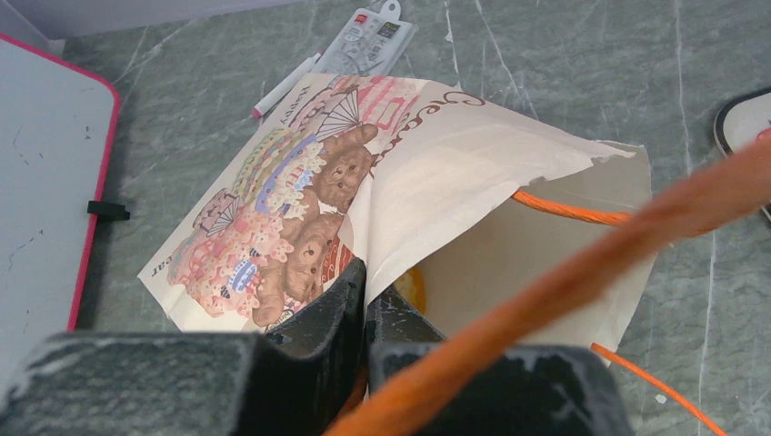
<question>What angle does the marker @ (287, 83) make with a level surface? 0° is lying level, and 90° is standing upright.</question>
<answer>2 degrees.</answer>
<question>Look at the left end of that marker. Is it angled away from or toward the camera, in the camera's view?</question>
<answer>Toward.</answer>
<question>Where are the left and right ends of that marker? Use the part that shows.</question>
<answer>(253, 116) and (321, 51)</answer>
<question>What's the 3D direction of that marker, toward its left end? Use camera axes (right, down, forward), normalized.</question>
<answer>(-0.64, 0.74, -0.23)</answer>
